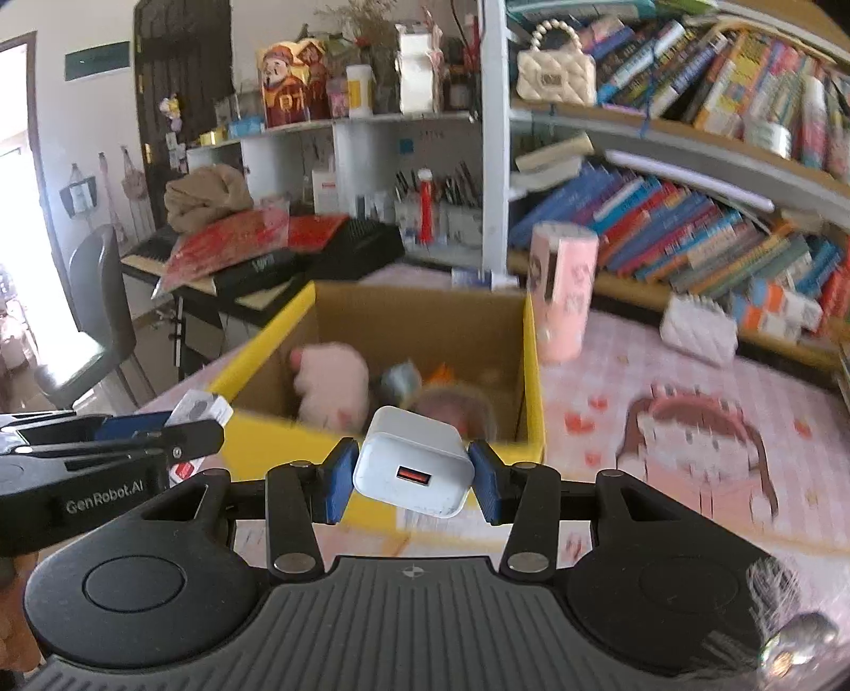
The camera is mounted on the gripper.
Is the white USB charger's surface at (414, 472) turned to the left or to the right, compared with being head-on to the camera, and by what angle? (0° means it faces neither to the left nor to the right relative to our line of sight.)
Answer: 0 degrees
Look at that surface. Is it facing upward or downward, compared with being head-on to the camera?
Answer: downward
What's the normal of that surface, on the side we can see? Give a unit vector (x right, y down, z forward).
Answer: x=0.03, y=0.11, z=-0.99
